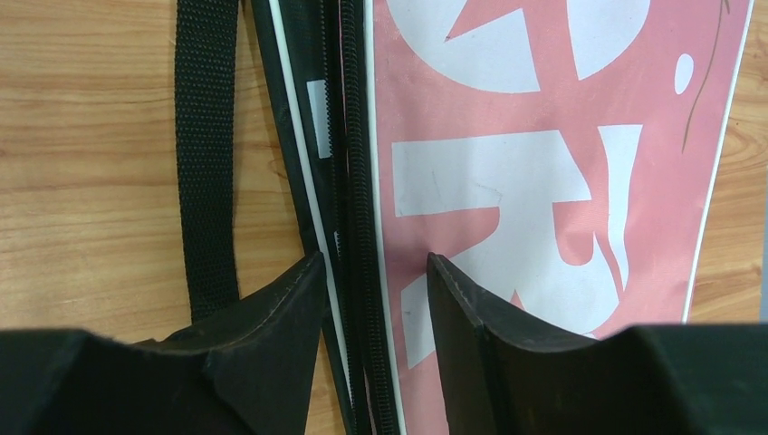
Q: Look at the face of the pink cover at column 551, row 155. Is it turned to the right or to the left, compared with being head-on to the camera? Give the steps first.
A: Normal (right, down, forward): x=0.34, y=0.15, z=-0.93
Result: Right.
